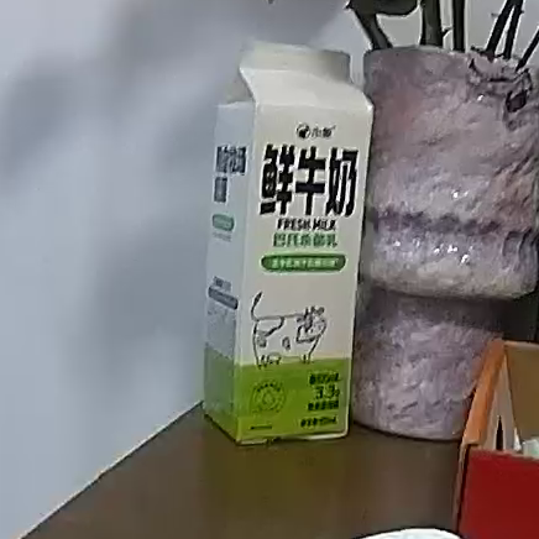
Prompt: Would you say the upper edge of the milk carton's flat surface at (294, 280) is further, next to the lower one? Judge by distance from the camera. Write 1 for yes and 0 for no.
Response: 0

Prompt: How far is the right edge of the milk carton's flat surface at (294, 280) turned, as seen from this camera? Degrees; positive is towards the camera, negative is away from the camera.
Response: -21

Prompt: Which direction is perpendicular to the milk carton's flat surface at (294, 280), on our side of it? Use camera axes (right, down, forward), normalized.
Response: [0.33, 0.13, -0.94]

